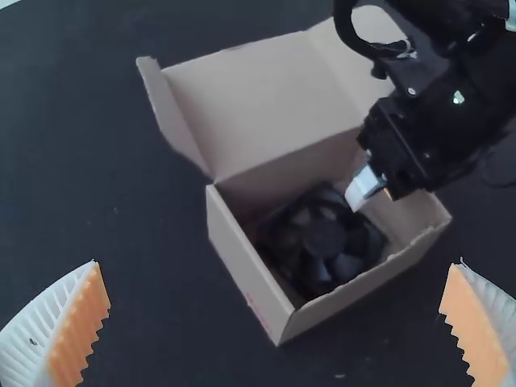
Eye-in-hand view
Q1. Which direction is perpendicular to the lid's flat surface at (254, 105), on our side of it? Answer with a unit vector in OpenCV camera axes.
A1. [0.21, -0.41, -0.89]

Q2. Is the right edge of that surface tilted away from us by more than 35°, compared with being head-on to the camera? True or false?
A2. false

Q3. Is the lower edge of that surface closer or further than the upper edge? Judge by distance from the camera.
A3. closer

